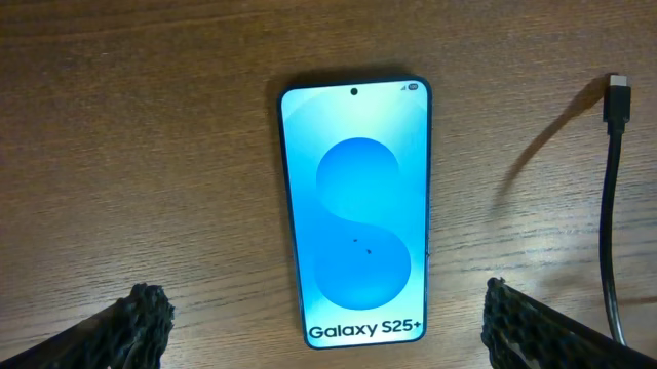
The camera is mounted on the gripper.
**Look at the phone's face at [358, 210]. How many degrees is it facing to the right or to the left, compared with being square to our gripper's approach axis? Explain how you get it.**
Normal (right, down, forward): x=0.04, y=0.30, z=-0.95
Fingers: x=0.01, y=-0.44, z=0.90
Result: right by 2 degrees

